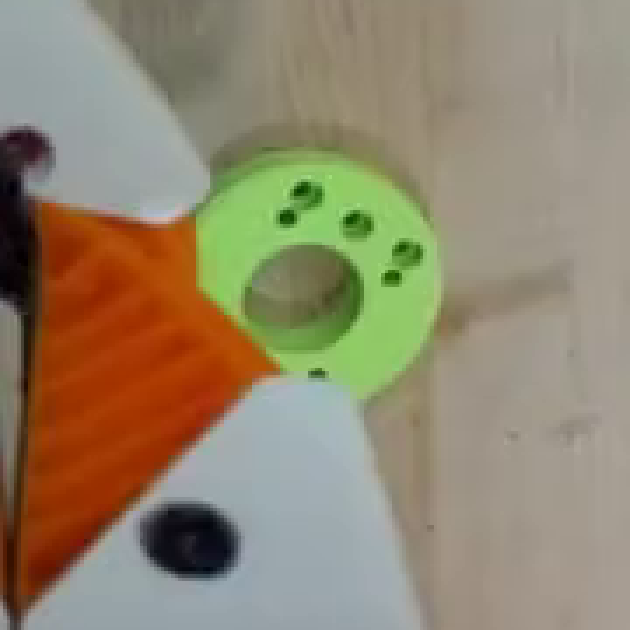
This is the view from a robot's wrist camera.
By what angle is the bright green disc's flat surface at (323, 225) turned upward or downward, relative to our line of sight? Downward by 24 degrees.
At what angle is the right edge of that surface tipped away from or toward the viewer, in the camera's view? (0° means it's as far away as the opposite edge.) Away from the viewer by 17 degrees.
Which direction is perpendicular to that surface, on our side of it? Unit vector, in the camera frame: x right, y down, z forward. [0.27, 0.46, -0.85]
